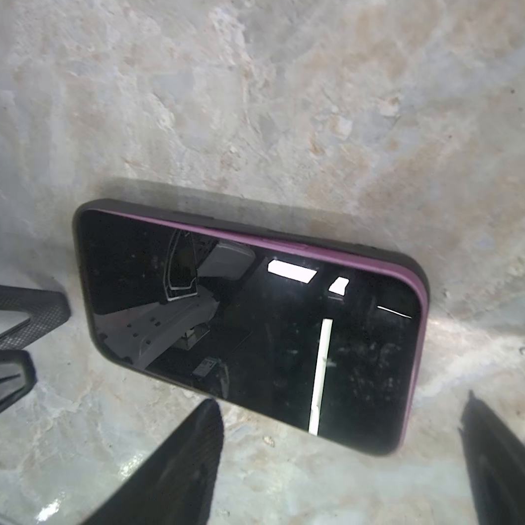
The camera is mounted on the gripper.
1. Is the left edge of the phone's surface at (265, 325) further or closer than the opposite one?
further
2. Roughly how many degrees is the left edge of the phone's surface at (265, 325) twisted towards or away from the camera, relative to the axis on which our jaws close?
away from the camera by 15°
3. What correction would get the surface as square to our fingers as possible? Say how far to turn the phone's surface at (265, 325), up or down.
turn it down by 11°
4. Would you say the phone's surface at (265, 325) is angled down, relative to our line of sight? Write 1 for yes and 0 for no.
1
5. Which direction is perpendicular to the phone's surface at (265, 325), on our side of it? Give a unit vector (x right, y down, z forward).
(-0.45, 0.35, -0.82)
